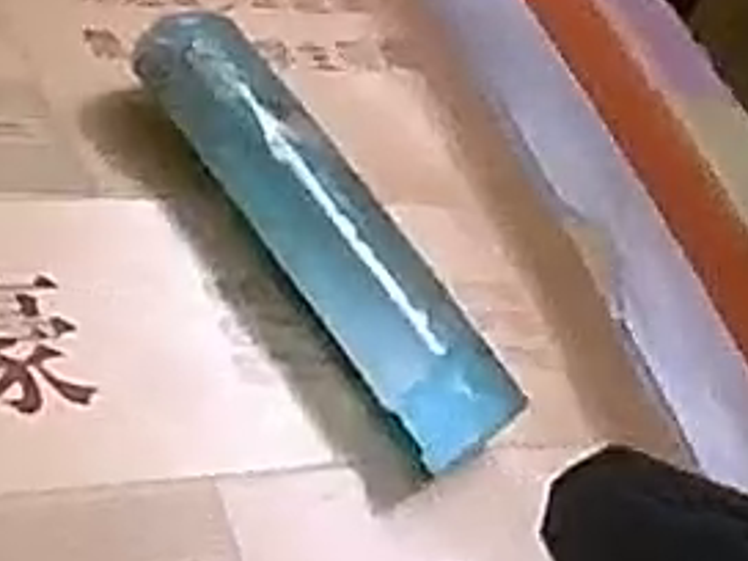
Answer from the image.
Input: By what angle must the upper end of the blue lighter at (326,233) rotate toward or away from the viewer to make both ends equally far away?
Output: turn it 14° toward the viewer
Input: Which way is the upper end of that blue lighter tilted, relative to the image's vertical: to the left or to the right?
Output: left
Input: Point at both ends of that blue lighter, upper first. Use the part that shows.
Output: (163,16) and (478,455)
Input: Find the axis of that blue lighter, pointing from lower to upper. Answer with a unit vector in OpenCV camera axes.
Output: [-0.58, -0.79, 0.21]
